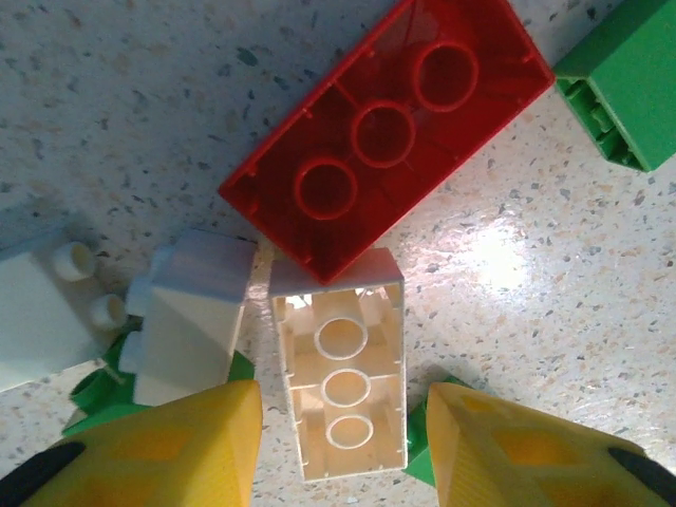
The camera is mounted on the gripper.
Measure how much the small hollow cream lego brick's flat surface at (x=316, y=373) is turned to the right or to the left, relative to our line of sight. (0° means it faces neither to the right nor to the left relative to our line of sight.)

To the right by 4°

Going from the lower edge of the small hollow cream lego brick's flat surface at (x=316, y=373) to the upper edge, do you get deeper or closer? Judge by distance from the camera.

Closer

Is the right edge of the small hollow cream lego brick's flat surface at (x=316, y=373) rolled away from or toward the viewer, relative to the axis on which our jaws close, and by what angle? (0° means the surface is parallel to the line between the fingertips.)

Away from the viewer by 7°

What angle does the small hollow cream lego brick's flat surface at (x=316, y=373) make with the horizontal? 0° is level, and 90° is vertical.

0°

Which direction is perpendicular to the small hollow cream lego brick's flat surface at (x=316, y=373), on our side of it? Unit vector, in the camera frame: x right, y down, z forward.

[0.09, 0.40, -0.91]

